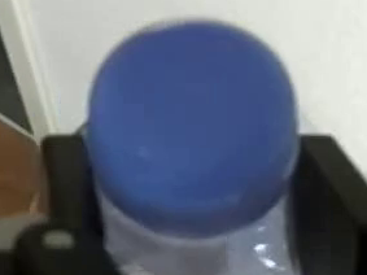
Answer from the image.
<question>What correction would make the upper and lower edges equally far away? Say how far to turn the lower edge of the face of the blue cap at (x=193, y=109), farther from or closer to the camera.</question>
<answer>Turn it 29 degrees farther from the camera</answer>
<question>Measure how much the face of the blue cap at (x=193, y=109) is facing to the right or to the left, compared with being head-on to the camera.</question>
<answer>4 degrees right</answer>
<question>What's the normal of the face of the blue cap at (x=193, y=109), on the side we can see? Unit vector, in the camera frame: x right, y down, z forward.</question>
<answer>(0.06, -0.45, -0.89)</answer>
